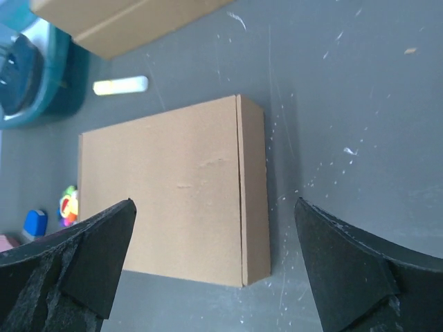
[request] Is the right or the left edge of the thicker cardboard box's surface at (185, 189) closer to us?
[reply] Right.
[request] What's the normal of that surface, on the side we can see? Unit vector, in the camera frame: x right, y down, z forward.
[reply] [-0.50, -0.10, -0.86]
